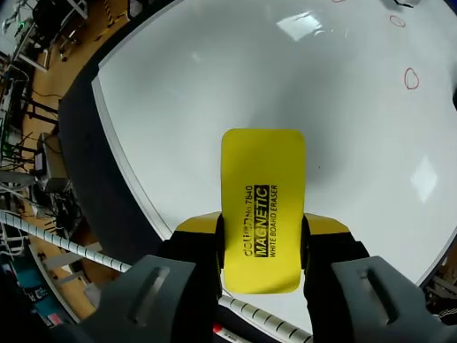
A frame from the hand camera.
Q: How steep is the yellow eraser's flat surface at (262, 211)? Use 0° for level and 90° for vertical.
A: 2 deg.
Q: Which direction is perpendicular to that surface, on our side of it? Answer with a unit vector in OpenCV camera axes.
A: (-0.17, 0.01, -0.98)
